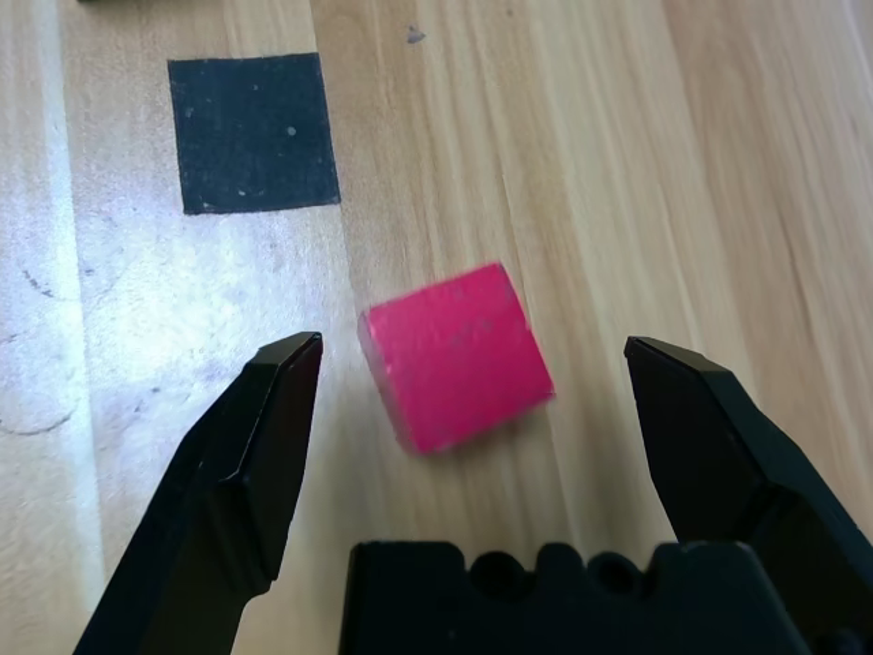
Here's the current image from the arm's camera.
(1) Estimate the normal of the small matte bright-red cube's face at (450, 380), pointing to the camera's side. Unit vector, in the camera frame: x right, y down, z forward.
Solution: [0.14, -0.12, -0.98]
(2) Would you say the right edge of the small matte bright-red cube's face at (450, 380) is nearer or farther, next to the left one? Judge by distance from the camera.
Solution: farther
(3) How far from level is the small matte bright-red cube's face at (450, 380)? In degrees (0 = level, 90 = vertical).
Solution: 3 degrees
